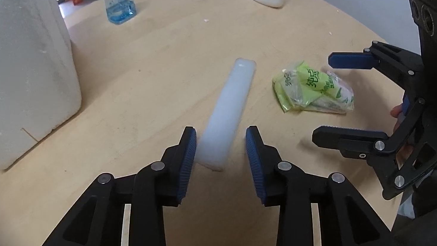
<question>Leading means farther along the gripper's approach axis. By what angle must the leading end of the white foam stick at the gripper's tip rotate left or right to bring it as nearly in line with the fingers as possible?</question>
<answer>turn it 22° left</answer>
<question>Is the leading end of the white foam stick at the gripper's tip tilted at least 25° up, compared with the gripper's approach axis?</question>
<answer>yes</answer>
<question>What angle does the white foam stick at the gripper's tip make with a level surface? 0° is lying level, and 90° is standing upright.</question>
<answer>0°</answer>
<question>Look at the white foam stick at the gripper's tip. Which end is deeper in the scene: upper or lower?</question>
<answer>upper</answer>
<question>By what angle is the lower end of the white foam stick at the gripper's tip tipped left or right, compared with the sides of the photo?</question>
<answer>20° left</answer>
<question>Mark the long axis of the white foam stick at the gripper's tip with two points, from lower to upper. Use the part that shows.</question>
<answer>(x=206, y=168) and (x=246, y=58)</answer>
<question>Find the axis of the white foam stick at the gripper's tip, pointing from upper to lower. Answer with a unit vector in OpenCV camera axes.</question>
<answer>[-0.32, 0.83, -0.47]</answer>
